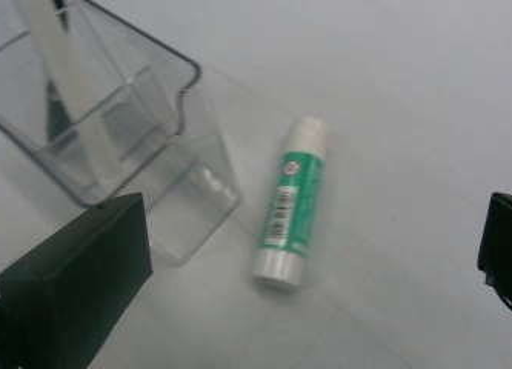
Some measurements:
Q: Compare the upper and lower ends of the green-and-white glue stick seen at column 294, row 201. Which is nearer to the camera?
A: Lower.
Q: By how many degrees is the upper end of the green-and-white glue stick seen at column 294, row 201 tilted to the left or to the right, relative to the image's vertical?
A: 13° right.
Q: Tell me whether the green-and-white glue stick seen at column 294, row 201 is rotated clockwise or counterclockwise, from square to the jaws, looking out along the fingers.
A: CW.
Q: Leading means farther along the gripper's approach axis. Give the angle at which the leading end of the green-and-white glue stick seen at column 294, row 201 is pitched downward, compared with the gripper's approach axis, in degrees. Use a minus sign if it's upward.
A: -46
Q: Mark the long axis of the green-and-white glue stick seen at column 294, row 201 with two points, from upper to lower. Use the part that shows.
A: column 313, row 118 and column 274, row 285
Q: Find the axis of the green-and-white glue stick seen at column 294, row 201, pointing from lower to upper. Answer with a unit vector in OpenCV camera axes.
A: (0.26, -0.88, 0.41)
